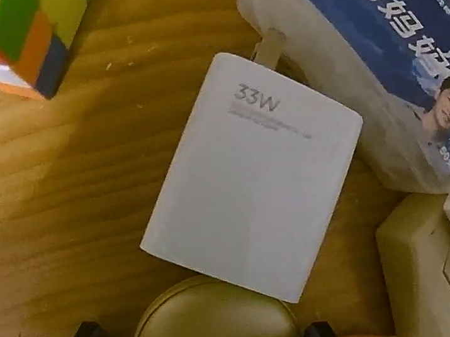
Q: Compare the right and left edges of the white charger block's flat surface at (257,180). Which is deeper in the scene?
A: right
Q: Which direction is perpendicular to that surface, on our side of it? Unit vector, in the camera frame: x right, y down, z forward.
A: (0.18, -0.02, -0.98)
